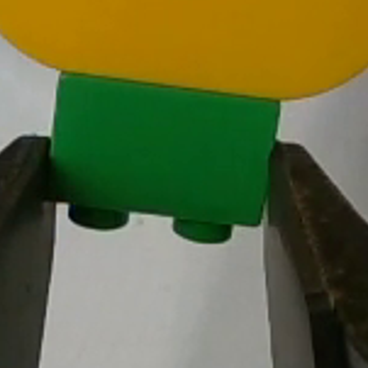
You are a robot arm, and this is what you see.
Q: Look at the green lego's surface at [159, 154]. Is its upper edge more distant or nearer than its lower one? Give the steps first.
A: Normal (right, down, forward): [0.00, 0.34, -0.94]
Result: Nearer.
